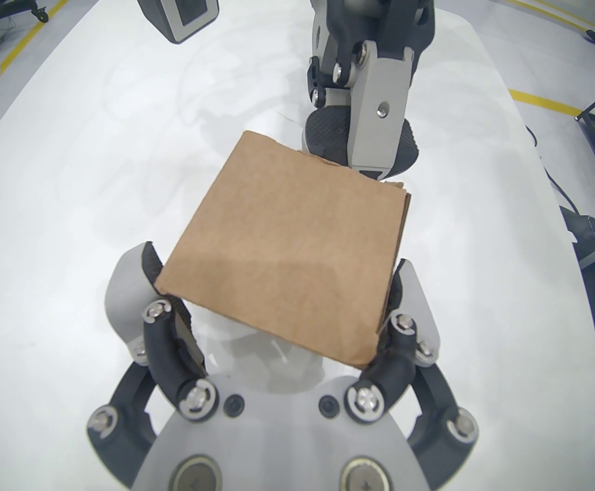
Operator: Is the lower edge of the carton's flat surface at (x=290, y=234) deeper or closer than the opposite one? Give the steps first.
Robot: Normal (right, down, forward): x=0.12, y=-0.27, z=-0.95
Result: closer
